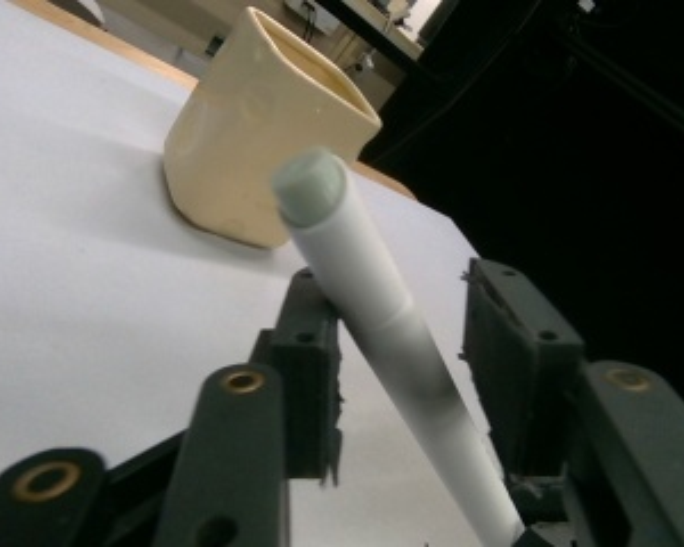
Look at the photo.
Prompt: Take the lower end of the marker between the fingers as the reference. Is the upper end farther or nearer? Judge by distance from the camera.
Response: nearer

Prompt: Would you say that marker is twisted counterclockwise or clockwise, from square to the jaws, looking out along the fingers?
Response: counterclockwise

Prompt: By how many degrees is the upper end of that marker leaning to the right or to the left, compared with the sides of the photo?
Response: 29° to the left

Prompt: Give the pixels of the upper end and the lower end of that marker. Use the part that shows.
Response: (293, 158) and (510, 545)

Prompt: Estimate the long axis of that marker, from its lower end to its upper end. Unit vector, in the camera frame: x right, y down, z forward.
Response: (-0.48, -0.83, -0.28)

